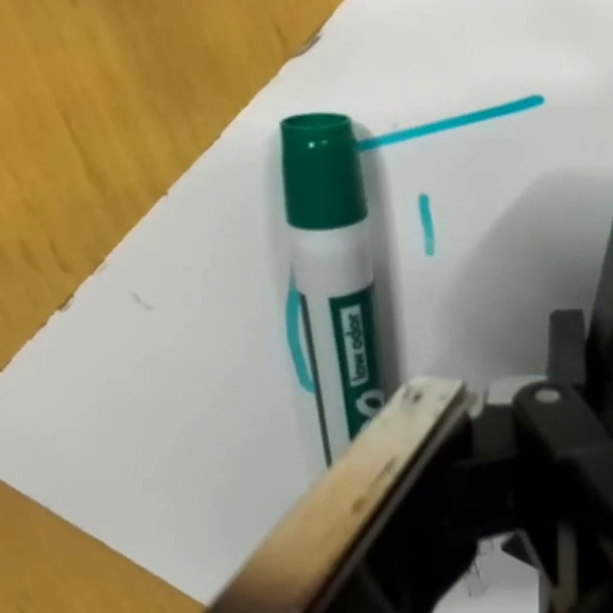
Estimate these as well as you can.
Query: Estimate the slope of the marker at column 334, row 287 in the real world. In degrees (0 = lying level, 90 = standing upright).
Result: 1 degree
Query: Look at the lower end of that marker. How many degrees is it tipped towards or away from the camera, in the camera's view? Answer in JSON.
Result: {"direction": "away", "degrees": 23}
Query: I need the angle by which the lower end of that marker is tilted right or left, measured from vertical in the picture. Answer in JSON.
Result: {"direction": "right", "degrees": 7}
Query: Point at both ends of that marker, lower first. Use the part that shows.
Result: column 355, row 460 and column 314, row 113
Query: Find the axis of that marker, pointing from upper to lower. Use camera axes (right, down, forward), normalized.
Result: (0.12, 0.92, 0.38)
